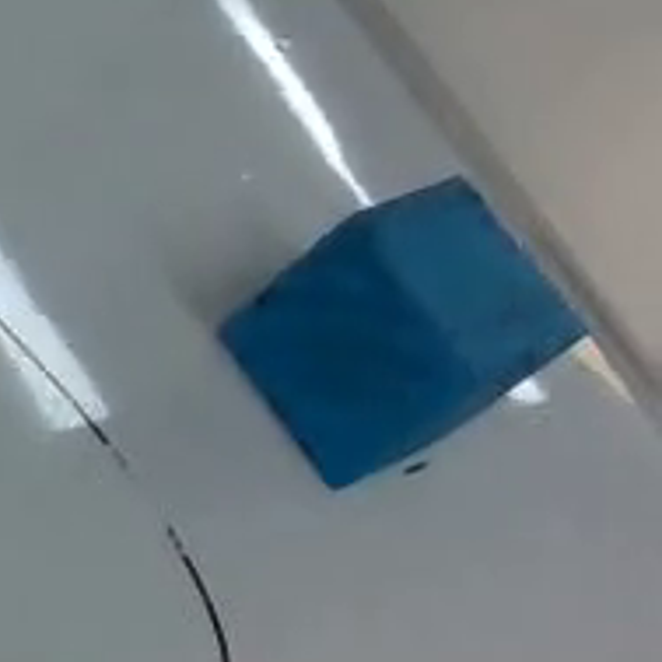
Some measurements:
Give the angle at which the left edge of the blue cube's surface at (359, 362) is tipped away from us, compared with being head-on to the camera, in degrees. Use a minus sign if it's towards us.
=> 31
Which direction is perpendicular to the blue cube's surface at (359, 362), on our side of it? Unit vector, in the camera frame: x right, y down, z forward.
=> [-0.52, 0.22, -0.83]
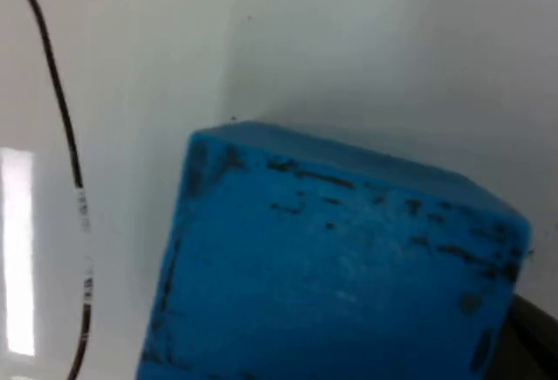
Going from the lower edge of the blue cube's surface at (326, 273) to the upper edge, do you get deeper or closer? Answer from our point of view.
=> Closer.
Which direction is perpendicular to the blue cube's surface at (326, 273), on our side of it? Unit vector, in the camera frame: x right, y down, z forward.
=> [-0.14, 0.11, -0.98]
